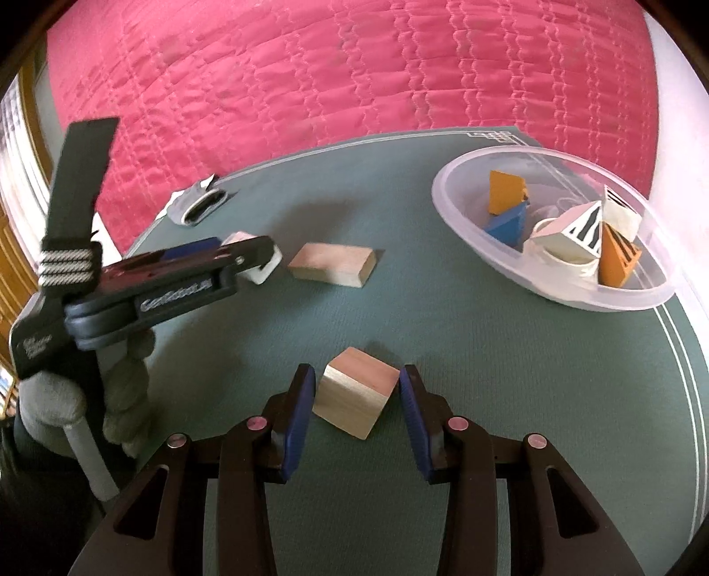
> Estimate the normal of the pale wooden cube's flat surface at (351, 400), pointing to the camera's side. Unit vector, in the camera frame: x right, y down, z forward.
x=-0.40, y=0.14, z=-0.91
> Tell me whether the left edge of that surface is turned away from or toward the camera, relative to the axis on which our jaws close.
away from the camera
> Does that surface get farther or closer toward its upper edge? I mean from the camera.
closer
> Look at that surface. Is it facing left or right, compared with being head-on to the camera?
left
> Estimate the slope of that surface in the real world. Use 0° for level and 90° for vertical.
51 degrees
